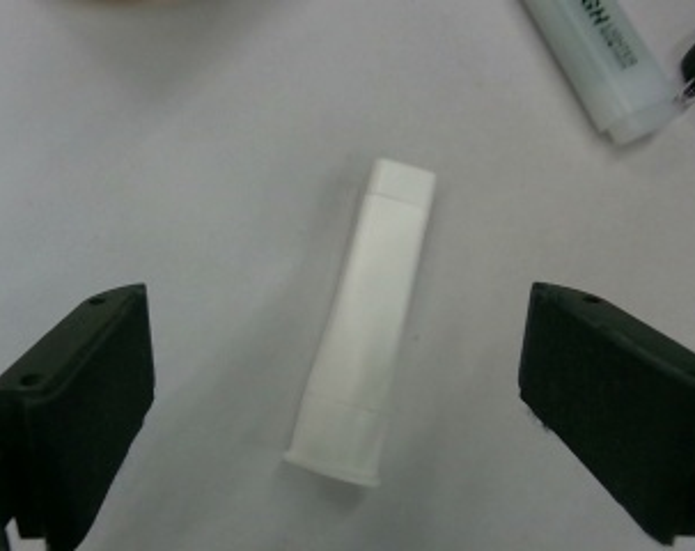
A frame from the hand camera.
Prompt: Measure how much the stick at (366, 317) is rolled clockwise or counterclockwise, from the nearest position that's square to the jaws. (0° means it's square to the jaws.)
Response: 16 deg clockwise

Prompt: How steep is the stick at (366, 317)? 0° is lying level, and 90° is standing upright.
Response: 9 deg

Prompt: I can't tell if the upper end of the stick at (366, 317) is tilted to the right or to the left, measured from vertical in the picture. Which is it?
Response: To the right

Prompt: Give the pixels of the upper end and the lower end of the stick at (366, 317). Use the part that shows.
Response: (406, 163) and (326, 475)

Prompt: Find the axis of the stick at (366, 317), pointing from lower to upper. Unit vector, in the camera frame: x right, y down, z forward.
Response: (0.25, -0.97, 0.08)

